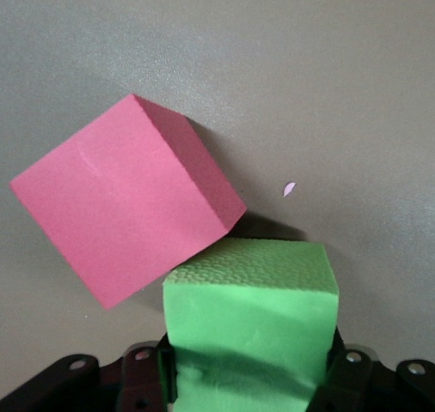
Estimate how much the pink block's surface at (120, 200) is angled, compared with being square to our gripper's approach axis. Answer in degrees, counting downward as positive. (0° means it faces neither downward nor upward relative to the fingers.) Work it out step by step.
Normal (right, down, forward): x=-0.18, y=0.12, z=-0.98
Fingers: x=0.18, y=-0.08, z=0.98
Result: 2
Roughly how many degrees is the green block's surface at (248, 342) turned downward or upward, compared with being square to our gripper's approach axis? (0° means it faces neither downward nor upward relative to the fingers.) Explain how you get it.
Normal (right, down, forward): x=-0.22, y=0.20, z=-0.95
Fingers: x=0.18, y=-0.08, z=0.98
Result: Down by 7 deg
